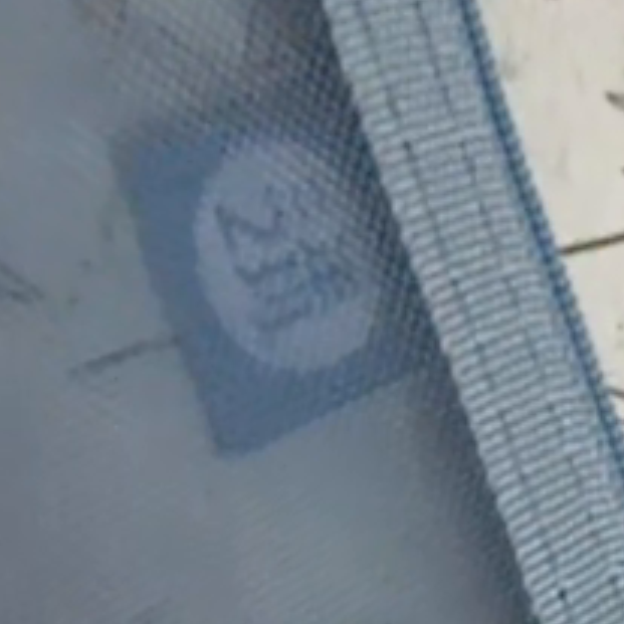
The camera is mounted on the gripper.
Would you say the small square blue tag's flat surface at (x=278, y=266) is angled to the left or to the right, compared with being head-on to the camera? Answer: right
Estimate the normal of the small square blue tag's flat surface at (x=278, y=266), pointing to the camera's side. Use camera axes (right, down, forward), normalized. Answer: (0.51, -0.16, -0.85)
